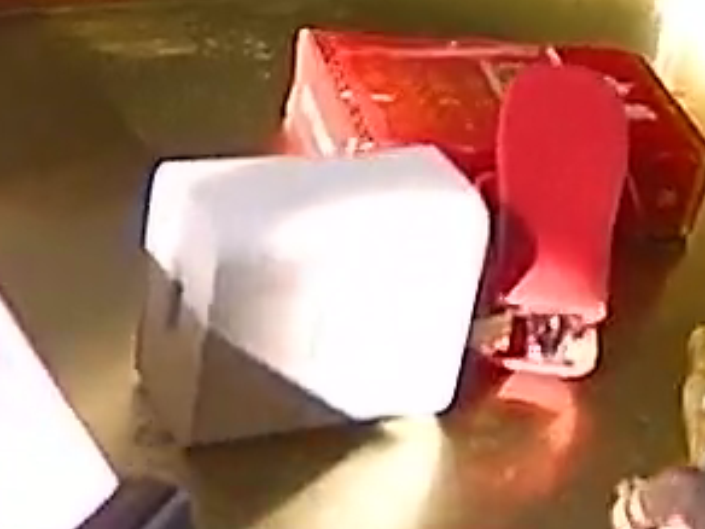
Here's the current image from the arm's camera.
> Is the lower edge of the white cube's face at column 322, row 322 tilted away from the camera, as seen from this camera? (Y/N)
Y
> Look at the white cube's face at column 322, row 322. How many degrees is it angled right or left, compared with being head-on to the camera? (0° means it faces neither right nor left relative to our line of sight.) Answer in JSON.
{"direction": "right", "degrees": 26}
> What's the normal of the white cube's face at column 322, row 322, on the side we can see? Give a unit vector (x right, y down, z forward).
(0.41, 0.41, -0.81)
